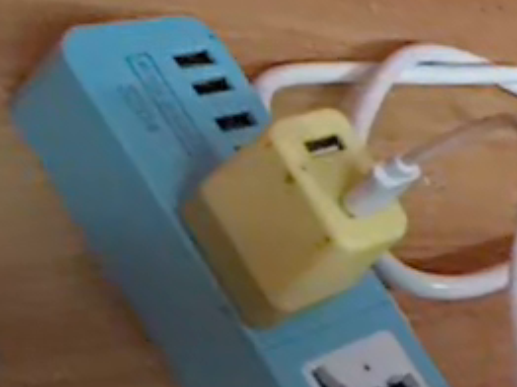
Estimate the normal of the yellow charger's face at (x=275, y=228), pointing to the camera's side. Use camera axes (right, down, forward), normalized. (-0.69, 0.25, -0.68)
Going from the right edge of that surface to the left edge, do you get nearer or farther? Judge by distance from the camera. Farther
